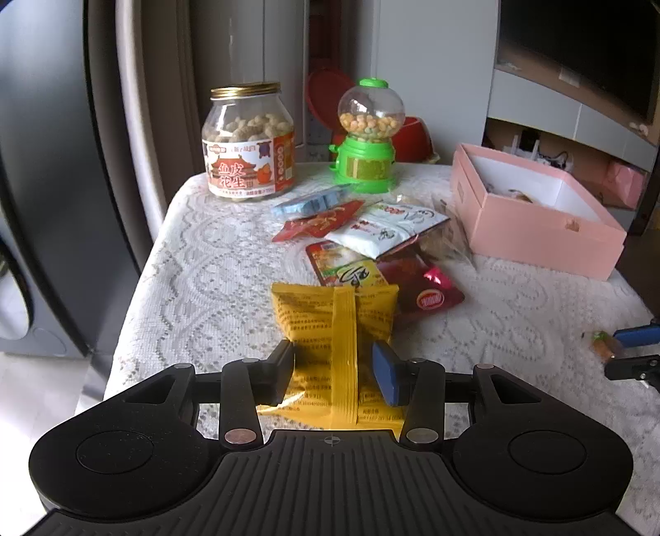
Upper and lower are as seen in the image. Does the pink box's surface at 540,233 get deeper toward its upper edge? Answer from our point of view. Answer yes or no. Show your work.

Normal (right, down, forward): (-0.24, 0.56, -0.80)
Result: No.

